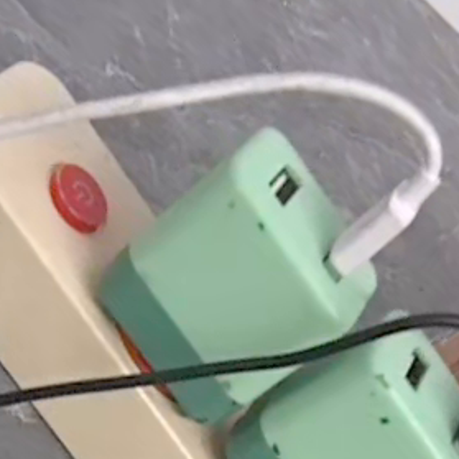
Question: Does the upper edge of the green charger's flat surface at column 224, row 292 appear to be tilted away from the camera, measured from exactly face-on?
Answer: no

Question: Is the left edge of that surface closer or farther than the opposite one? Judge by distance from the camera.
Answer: farther

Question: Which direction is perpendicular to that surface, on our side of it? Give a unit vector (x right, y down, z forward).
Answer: [-0.29, 0.33, -0.90]

